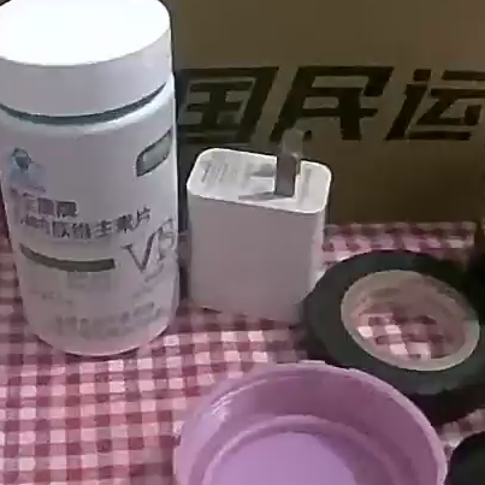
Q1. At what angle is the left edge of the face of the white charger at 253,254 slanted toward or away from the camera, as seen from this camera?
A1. 7 degrees away.

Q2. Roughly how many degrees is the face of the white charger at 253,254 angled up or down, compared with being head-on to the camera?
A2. 38 degrees down.

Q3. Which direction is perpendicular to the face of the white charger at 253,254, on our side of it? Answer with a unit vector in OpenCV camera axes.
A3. (-0.11, 0.60, -0.79)

